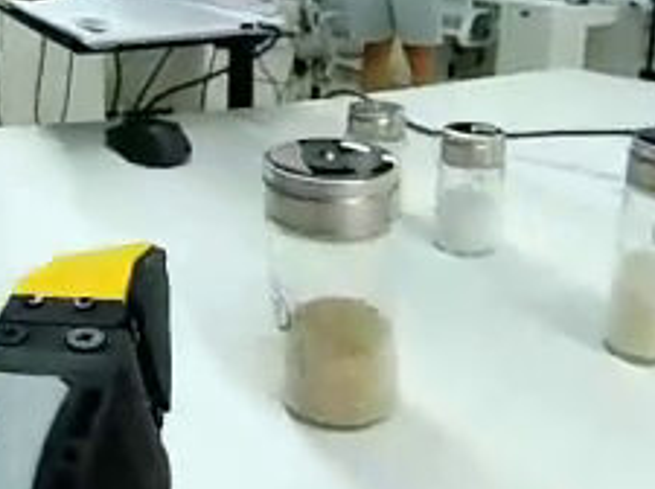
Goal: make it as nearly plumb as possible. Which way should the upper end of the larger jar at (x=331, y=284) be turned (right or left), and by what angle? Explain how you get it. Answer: Ends: upper (x=323, y=140); lower (x=347, y=426)
Axis, lower to upper (right, down, forward): x=-0.04, y=-0.88, z=-0.47
Up: x=0.00, y=-0.89, z=-0.45
Result: Turn it 2 deg right.
